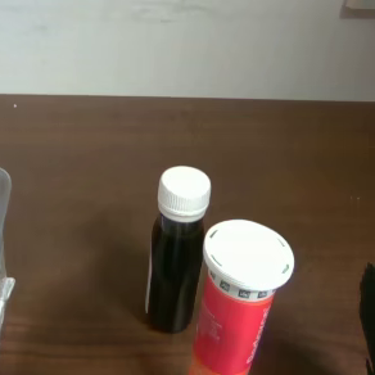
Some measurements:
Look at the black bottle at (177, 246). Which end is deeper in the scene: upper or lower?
The lower end.
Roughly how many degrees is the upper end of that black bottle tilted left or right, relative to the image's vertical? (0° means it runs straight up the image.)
Right by 6 degrees.
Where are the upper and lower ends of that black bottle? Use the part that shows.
(186, 167) and (167, 332)
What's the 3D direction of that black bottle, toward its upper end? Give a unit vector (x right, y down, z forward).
(0.10, -0.84, -0.52)
